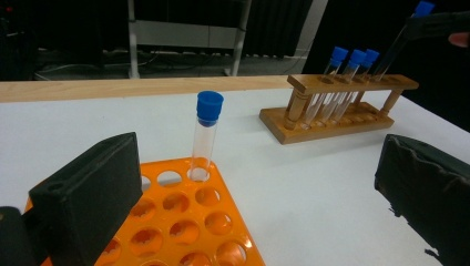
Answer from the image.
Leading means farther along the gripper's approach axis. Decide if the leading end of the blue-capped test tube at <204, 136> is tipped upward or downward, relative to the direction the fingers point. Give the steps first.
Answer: Ends: lower <197, 181>; upper <212, 91>
Axis, upper to lower (right, down, forward): [-0.20, 0.78, 0.59]
Fingers: [0.00, -0.30, 0.95]
Result: Down
